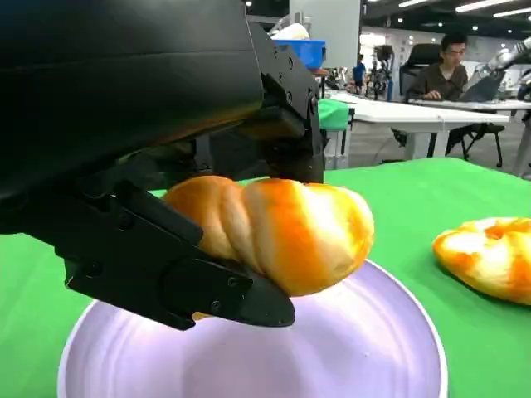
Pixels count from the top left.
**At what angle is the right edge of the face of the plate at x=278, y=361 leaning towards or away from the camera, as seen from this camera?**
away by 1 degree

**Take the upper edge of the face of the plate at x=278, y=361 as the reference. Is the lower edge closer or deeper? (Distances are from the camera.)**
closer

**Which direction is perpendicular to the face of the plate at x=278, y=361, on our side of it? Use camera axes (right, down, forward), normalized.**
(0.00, -0.95, -0.33)

